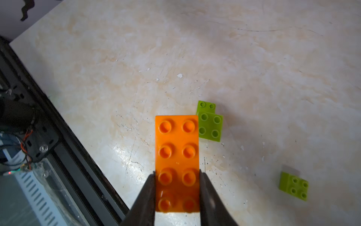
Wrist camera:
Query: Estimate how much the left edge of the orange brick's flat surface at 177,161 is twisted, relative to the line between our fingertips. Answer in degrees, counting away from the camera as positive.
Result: 1
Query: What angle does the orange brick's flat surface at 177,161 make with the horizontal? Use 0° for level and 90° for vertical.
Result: 8 deg.
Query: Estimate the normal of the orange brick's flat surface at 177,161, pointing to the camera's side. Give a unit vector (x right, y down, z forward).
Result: [0.02, -0.10, -1.00]
